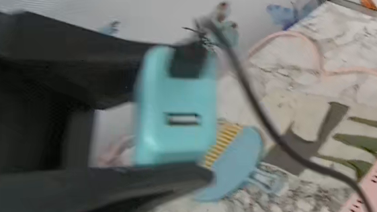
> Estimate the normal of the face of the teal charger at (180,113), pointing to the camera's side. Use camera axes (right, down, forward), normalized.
[0.17, -0.19, -0.97]
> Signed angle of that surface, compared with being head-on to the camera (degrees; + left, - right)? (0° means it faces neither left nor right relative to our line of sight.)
-9
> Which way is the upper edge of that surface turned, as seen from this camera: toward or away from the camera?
away
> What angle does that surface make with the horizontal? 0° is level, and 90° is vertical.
54°
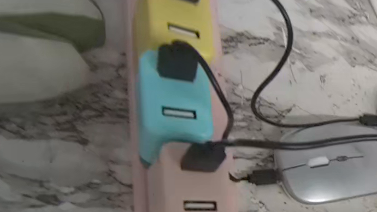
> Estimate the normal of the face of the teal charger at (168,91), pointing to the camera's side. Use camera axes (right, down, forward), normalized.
[0.15, -0.43, -0.89]
